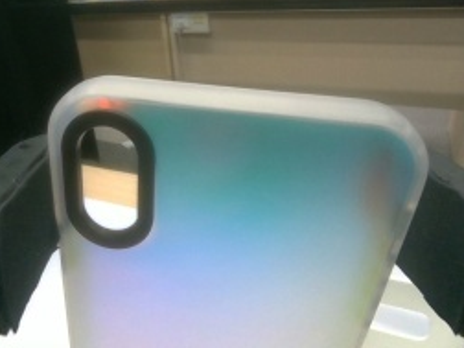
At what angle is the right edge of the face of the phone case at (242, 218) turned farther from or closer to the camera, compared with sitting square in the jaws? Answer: closer by 5 degrees
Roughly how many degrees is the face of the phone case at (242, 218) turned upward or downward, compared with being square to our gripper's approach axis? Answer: down by 5 degrees
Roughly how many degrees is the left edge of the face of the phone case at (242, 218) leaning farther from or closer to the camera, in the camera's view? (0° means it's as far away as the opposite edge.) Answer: closer by 3 degrees
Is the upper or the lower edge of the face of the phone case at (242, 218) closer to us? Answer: upper
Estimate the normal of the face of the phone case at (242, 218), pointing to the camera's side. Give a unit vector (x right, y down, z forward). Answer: (0.03, 0.50, -0.87)
